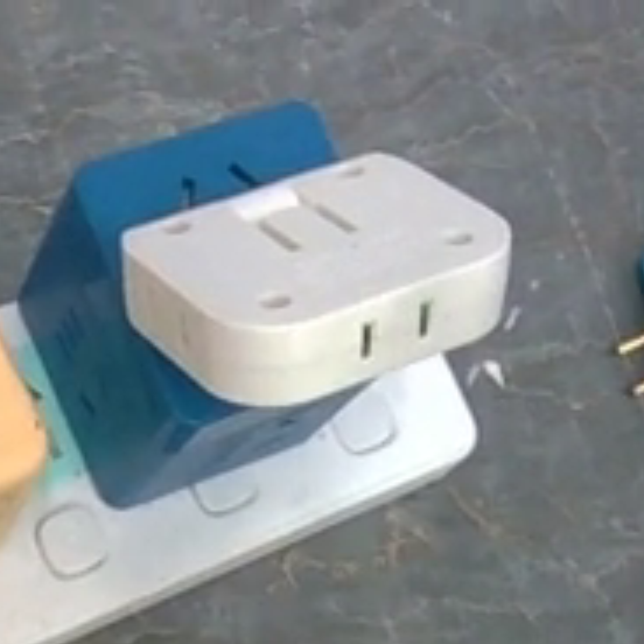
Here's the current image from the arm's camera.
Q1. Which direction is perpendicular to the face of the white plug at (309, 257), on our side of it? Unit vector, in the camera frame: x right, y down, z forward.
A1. (0.00, -0.88, -0.48)

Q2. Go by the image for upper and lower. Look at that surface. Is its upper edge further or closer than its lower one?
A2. Further

